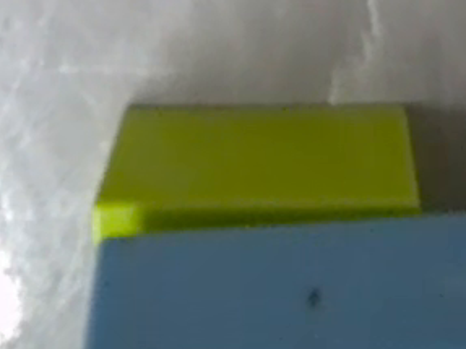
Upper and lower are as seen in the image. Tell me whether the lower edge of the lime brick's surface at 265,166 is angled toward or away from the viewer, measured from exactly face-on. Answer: Toward.
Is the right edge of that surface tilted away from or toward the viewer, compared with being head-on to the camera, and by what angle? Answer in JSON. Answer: {"direction": "toward", "degrees": 2}
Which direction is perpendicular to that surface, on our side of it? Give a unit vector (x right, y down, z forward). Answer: (-0.03, -0.84, -0.55)
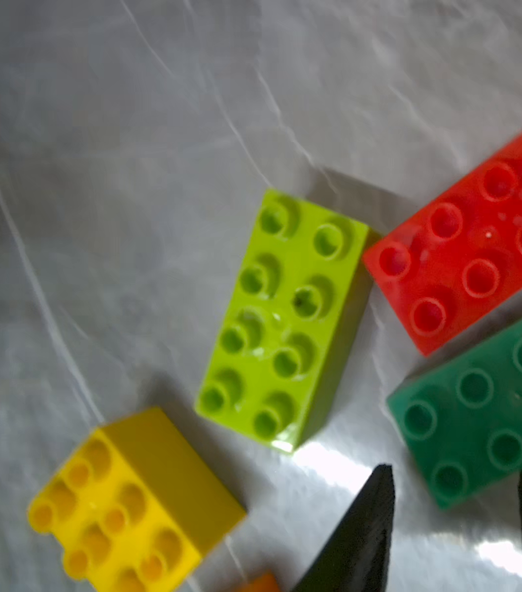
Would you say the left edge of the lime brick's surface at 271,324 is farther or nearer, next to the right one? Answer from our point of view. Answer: Farther.
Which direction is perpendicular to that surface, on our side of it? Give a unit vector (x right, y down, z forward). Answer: (-0.56, 0.01, -0.83)
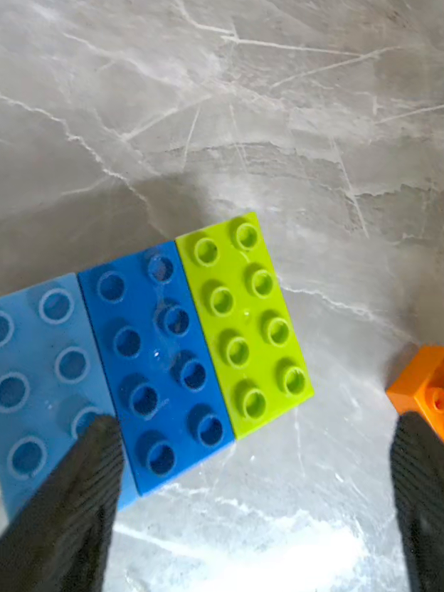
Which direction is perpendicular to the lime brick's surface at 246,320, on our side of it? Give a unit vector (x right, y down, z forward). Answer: (0.36, -0.05, -0.93)
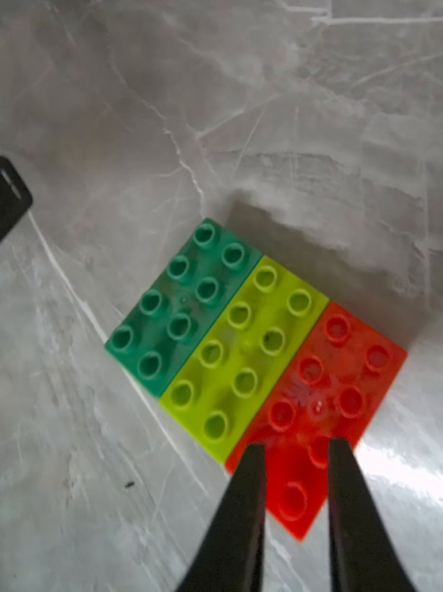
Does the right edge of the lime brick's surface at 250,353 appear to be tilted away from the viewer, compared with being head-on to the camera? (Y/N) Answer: N
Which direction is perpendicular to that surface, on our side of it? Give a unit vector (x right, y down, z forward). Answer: (-0.31, -0.30, -0.90)
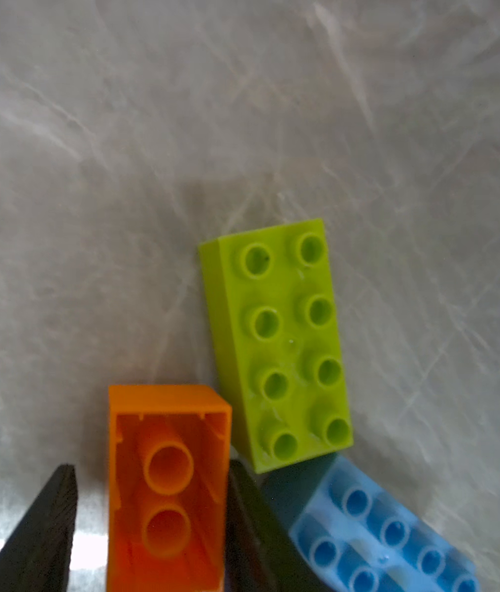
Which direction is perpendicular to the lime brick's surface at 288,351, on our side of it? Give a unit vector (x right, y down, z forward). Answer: (0.41, 0.03, -0.91)
